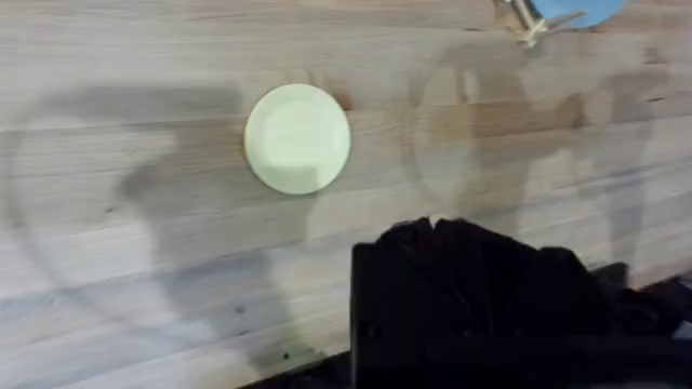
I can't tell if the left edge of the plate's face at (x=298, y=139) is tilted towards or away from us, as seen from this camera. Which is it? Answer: Towards.
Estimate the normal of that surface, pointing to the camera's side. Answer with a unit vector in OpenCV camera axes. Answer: (0.37, 0.16, -0.91)
